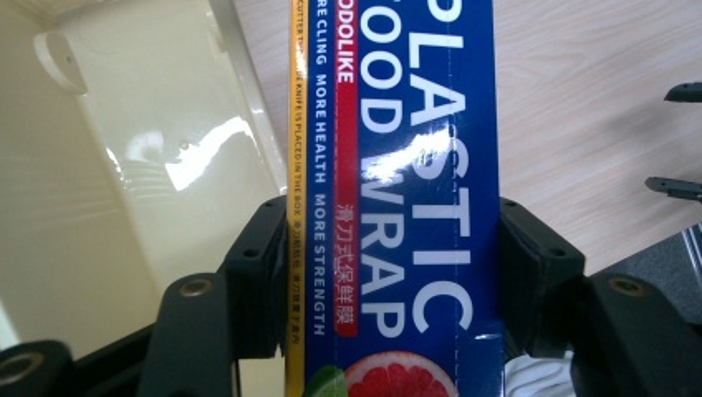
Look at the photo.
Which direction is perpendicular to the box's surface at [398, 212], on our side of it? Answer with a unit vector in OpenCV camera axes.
(0.07, -0.11, -0.99)

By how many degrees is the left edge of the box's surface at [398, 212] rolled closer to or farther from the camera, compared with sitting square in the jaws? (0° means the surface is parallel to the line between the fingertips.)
4° closer to the camera

